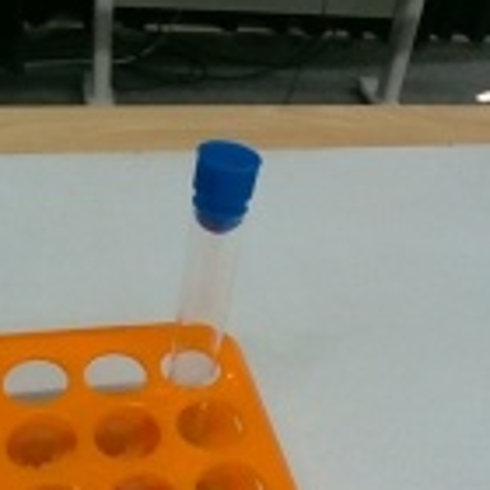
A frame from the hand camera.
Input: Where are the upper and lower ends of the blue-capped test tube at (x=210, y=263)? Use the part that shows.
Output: (x=230, y=142) and (x=190, y=385)
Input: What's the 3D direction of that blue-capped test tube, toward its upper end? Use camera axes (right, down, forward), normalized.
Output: (0.16, -0.81, -0.57)
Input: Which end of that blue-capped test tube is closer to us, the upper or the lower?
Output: Upper
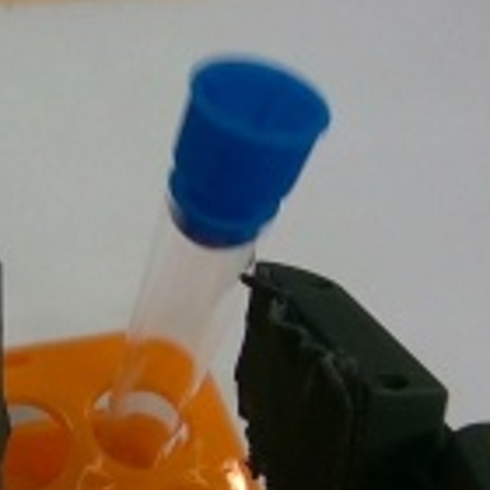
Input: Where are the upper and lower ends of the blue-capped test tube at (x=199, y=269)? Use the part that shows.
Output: (x=271, y=65) and (x=129, y=463)
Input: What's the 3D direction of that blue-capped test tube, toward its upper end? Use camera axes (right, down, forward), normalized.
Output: (0.26, -0.67, -0.70)
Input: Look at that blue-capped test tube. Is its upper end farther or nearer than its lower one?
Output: Nearer
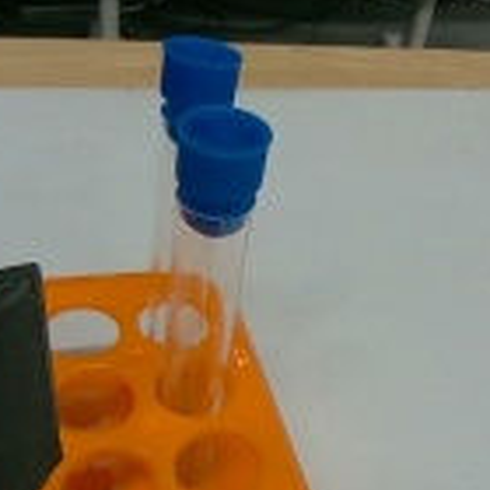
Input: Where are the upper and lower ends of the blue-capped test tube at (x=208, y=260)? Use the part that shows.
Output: (x=225, y=106) and (x=191, y=414)
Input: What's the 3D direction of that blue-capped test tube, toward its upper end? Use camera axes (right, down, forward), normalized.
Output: (0.11, -0.71, -0.70)
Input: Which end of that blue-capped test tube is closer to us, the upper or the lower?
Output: Upper
